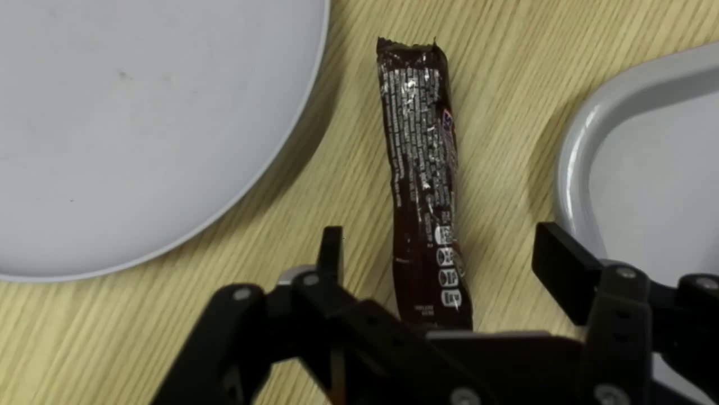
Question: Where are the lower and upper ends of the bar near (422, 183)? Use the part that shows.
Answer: (432, 330) and (411, 33)

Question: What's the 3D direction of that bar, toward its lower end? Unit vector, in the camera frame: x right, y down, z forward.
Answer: (0.05, 0.99, -0.09)

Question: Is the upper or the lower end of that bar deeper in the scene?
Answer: the upper end

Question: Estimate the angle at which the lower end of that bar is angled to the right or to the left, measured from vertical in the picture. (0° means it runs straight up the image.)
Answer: 4 deg to the right

